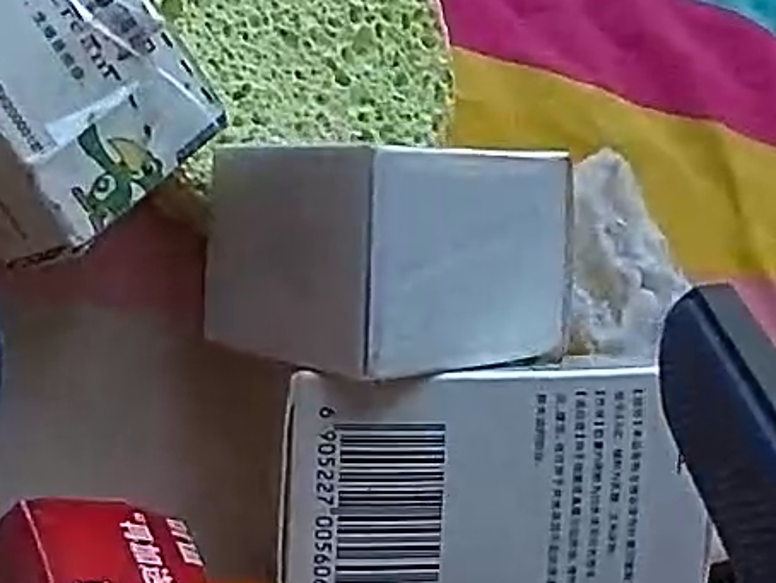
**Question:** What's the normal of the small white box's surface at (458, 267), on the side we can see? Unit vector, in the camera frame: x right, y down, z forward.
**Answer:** (0.65, 0.08, -0.76)

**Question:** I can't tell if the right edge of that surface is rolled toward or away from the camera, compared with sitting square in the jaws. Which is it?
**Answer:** Away.

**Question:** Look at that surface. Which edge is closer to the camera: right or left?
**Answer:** Left.

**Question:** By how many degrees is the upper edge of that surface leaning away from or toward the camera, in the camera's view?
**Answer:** 4° toward.

